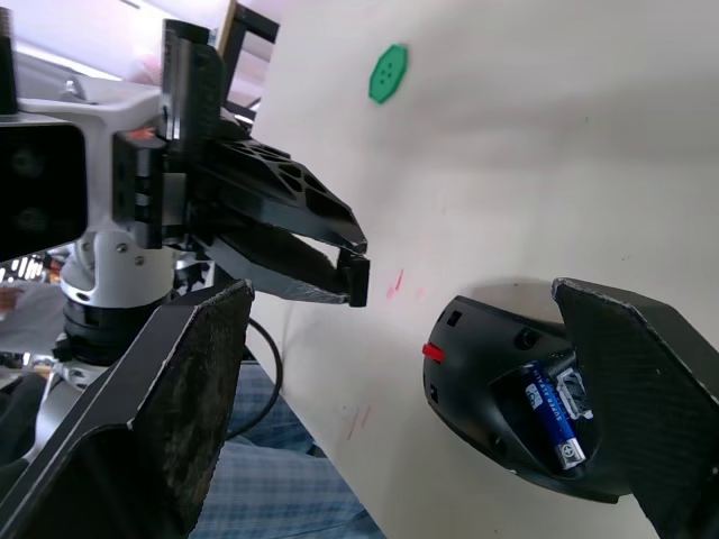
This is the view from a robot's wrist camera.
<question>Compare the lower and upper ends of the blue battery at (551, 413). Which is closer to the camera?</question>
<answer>lower</answer>
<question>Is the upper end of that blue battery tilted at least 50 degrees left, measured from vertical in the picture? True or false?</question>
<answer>false</answer>
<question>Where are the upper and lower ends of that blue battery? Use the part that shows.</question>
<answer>(527, 365) and (576, 466)</answer>
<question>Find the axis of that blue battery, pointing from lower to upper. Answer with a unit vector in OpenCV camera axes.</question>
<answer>[-0.22, -0.78, 0.58]</answer>
